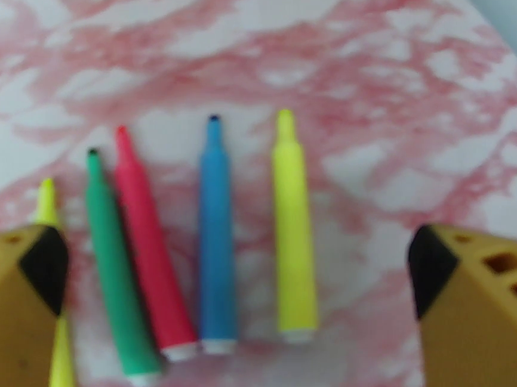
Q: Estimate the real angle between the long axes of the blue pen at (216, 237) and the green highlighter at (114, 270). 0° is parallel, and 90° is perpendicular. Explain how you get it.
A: Ends: upper (214, 115); lower (219, 354)
Axis, lower to upper (right, down, forward): (-0.07, -0.89, 0.45)
Other ends: upper (93, 149); lower (146, 385)
Other axis, lower to upper: (-0.34, -0.85, 0.40)
Result: 16°
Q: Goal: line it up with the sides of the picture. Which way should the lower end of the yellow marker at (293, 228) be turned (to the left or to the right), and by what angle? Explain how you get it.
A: Ends: lower (300, 342); upper (283, 109)
Result: Turn it left by 4°
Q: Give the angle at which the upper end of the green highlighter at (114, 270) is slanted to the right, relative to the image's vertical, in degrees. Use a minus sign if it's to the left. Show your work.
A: Ends: upper (93, 149); lower (146, 385)
Result: -13
